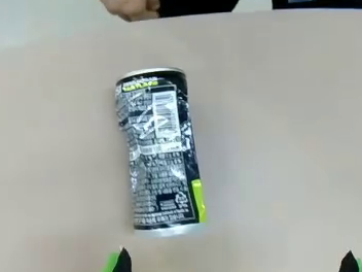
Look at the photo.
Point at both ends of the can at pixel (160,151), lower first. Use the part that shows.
(172,234) and (150,68)

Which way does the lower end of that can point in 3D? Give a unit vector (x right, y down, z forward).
(0.14, 0.97, -0.19)

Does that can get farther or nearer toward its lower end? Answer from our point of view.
nearer

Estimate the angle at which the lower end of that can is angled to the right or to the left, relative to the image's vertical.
right by 7 degrees

